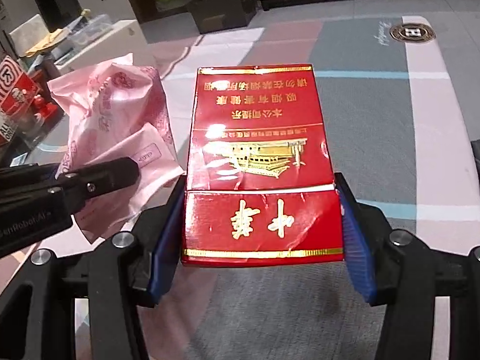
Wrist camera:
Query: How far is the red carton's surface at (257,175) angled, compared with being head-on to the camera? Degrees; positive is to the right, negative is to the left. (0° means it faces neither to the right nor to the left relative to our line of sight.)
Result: -2
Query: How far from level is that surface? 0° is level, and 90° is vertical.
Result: 21°
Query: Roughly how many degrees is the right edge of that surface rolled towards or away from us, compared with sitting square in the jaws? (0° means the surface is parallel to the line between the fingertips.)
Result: towards us by 1°
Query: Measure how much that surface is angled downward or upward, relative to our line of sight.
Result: upward by 24°
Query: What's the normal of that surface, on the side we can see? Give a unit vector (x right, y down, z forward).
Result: x=-0.08, y=-0.39, z=-0.92
